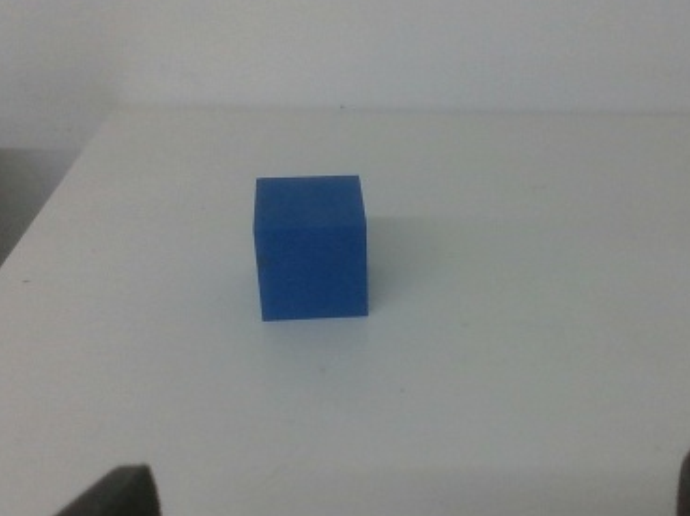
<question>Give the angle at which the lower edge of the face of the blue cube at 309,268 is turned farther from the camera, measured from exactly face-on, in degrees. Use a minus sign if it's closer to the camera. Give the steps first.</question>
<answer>Normal (right, down, forward): (0.06, 0.60, -0.80)
Result: 37</answer>
